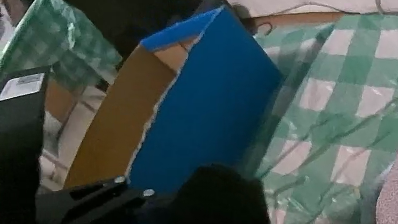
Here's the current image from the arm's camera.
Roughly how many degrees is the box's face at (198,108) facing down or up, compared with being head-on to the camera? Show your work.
Normal (right, down, forward): [0.58, 0.00, -0.81]
Result: 0°

